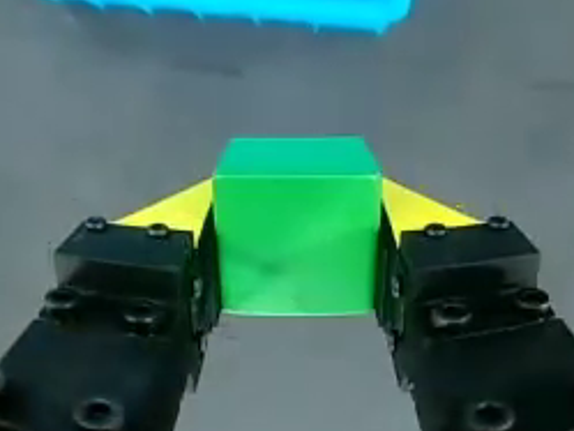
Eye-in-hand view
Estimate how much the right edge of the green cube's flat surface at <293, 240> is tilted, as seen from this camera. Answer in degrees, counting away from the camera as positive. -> -1
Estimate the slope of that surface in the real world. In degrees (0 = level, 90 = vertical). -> 15 deg
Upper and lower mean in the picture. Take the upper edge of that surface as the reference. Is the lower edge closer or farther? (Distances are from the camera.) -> farther
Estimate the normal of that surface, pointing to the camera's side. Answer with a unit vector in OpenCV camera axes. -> [-0.03, 0.44, -0.90]
